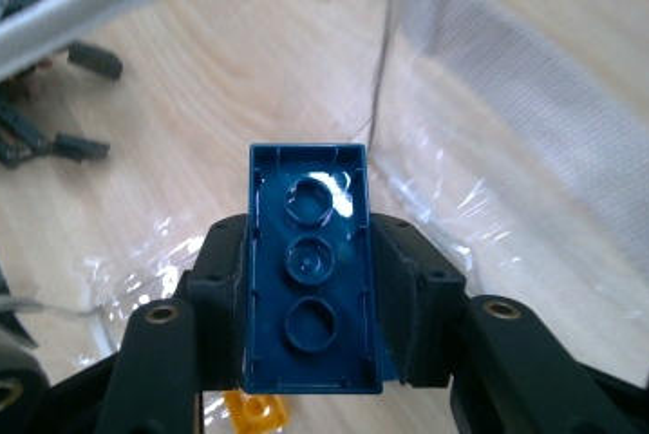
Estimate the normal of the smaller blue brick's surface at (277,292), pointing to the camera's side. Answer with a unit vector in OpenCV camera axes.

[0.09, -0.34, -0.93]

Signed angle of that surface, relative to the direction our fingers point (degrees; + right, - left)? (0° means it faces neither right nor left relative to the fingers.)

-2

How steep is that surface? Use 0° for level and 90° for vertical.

8 degrees.

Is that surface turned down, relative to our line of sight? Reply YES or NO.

NO

